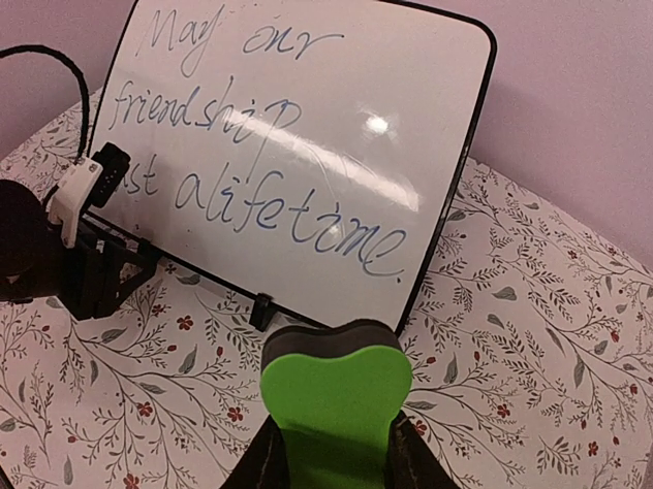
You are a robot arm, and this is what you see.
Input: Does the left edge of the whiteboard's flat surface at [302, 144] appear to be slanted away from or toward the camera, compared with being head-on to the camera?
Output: away
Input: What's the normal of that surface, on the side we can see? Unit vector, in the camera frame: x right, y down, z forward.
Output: (-0.27, 0.12, -0.95)
